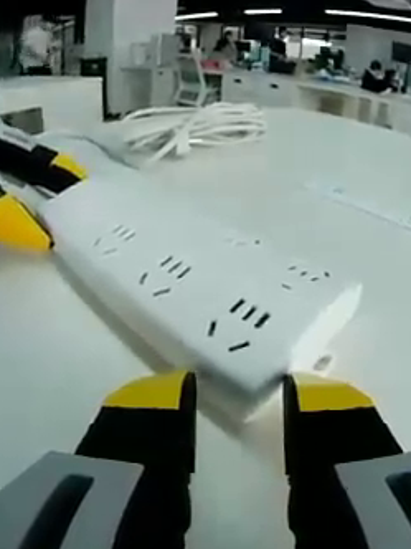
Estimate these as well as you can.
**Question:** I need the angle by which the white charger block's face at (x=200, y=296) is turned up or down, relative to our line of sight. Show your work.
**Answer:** Normal (right, down, forward): [-0.17, -0.69, -0.70]
Result: 41 degrees up

